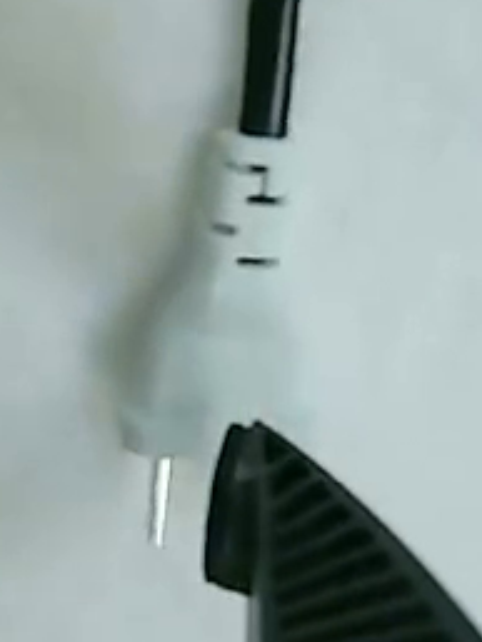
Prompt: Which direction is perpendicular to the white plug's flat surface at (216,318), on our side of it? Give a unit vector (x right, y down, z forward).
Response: (0.09, 0.49, -0.87)

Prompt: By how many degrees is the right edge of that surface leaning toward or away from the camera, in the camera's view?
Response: 5 degrees away

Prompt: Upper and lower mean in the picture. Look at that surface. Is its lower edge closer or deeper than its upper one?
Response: deeper

